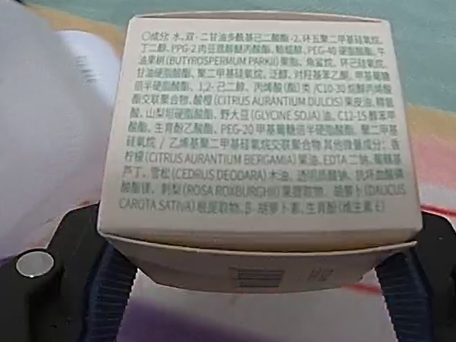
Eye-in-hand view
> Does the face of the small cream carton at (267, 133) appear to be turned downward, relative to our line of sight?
No.
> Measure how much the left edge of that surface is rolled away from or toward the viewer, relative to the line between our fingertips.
1 deg toward the viewer.
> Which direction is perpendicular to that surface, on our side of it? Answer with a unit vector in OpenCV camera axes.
(-0.01, -0.29, -0.96)
